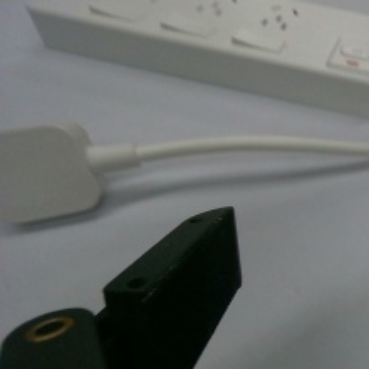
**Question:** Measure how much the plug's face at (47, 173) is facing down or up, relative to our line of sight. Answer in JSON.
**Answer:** {"direction": "down", "degrees": 22}

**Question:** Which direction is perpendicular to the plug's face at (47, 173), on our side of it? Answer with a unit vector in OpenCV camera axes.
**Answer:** x=0.01, y=0.39, z=-0.92

